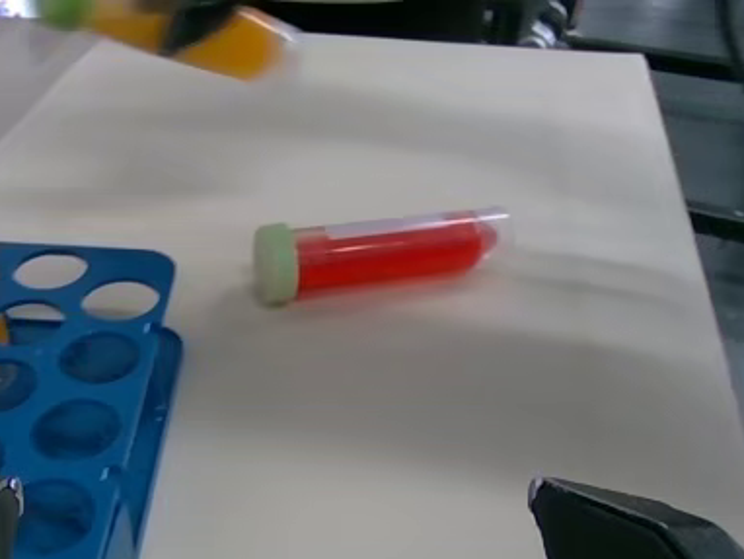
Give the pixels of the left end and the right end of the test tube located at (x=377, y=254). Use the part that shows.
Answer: (x=255, y=266) and (x=508, y=242)
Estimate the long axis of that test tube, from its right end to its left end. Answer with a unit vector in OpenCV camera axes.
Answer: x=-0.94, y=0.08, z=-0.34
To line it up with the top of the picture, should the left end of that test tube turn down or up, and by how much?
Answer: Turn it 5 degrees up
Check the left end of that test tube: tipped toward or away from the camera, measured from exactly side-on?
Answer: Toward
